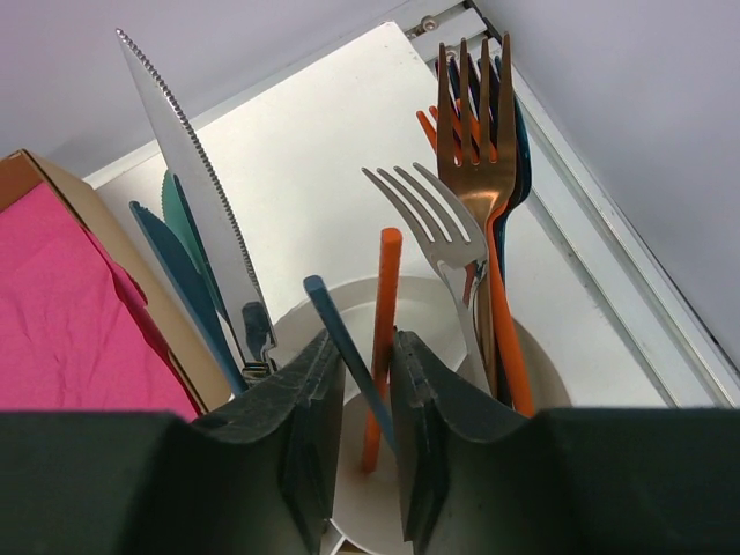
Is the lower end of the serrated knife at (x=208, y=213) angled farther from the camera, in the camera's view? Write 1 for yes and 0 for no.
1
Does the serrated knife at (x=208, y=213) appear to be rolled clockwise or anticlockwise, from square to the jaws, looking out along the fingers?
anticlockwise
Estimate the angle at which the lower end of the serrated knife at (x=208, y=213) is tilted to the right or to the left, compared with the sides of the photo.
to the right by 22 degrees
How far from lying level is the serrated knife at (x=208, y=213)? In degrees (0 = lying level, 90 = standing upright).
45 degrees
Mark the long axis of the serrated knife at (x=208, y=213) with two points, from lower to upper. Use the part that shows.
(x=273, y=370) and (x=132, y=26)
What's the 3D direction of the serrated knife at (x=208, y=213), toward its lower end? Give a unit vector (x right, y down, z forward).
(0.16, 0.80, 0.57)
